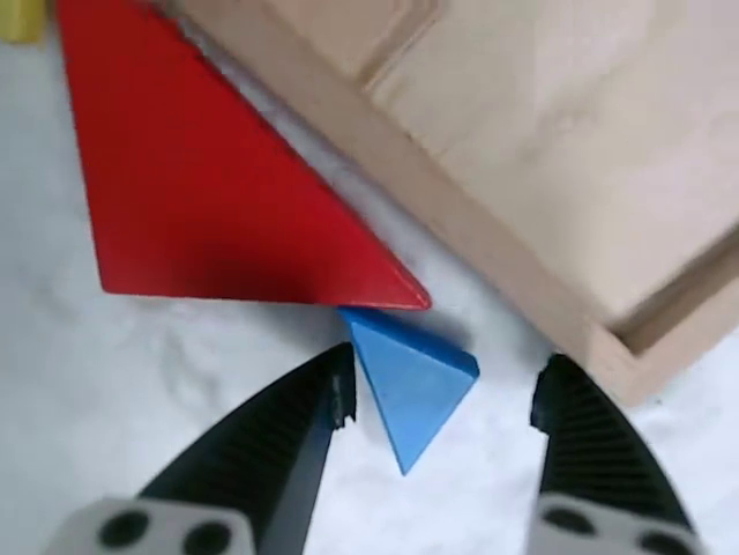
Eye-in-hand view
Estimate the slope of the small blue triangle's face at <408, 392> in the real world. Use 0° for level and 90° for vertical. 2°
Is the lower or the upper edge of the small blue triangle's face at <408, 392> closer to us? the upper edge
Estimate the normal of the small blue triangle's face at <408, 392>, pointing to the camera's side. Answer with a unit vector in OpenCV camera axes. x=-0.03, y=0.39, z=-0.92
